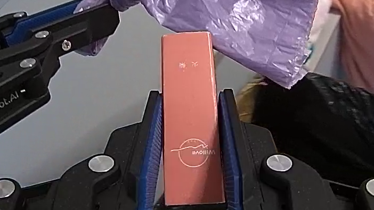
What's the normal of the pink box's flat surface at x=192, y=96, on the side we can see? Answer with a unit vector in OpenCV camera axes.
(-0.05, -0.33, -0.94)
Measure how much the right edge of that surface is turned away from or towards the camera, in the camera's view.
towards the camera by 2 degrees
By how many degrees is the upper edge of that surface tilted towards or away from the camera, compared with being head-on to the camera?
away from the camera by 21 degrees
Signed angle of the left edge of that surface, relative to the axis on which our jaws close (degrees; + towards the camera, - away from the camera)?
-2
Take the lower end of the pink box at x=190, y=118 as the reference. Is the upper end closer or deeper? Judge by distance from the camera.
deeper
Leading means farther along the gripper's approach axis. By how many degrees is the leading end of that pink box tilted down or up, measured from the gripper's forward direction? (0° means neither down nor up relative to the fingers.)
up by 43 degrees
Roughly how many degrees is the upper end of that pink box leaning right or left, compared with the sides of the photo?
left by 2 degrees
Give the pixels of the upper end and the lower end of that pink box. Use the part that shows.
x=187, y=32 and x=194, y=204
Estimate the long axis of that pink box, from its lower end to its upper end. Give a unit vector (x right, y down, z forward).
(-0.03, -0.95, 0.30)
